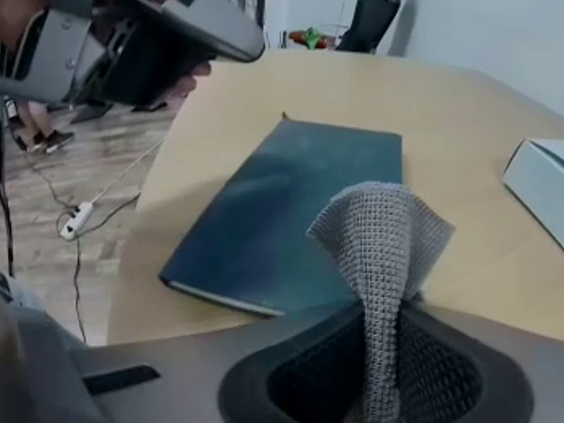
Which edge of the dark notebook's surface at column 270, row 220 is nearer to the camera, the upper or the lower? Lower.
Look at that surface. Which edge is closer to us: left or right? Right.
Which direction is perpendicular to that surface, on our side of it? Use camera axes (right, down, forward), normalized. x=-0.11, y=-0.69, z=-0.72
